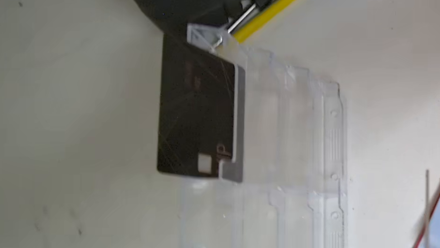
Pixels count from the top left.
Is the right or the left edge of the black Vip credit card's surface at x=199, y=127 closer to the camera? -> Left.
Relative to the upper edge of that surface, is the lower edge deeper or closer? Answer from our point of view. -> Closer.
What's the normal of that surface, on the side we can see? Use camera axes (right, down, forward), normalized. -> x=0.45, y=-0.24, z=-0.86
